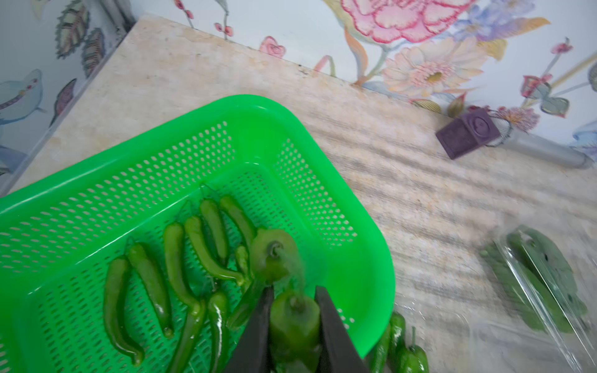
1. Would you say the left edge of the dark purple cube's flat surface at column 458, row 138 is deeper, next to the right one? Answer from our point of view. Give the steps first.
Normal (right, down, forward): x=-0.88, y=0.33, z=-0.34
Result: yes
